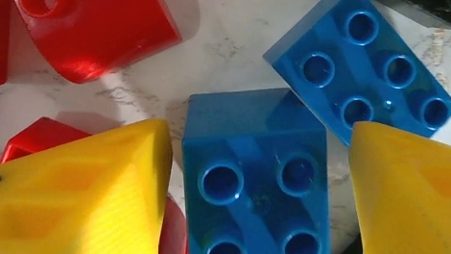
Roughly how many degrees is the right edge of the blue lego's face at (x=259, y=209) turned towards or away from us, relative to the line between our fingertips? 7° away
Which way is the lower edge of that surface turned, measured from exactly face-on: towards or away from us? away
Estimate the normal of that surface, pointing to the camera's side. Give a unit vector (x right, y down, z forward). x=0.02, y=0.32, z=-0.95
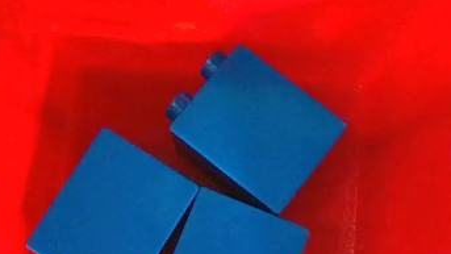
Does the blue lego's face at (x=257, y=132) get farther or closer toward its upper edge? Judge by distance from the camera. farther
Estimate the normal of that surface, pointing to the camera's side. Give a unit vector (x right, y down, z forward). x=0.02, y=-0.23, z=-0.97
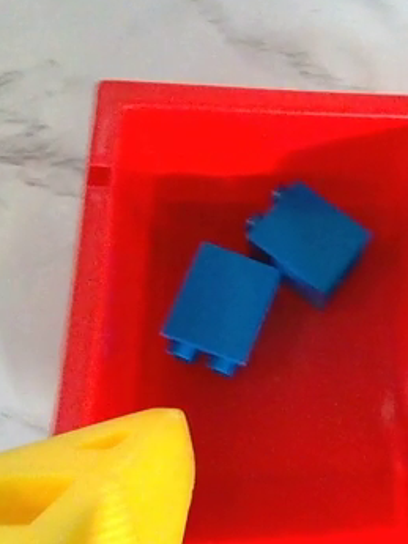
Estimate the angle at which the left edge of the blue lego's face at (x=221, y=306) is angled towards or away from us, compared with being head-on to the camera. 5° away
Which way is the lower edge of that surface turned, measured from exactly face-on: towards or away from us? towards
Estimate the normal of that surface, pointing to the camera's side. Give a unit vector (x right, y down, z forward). x=-0.11, y=-0.25, z=-0.96
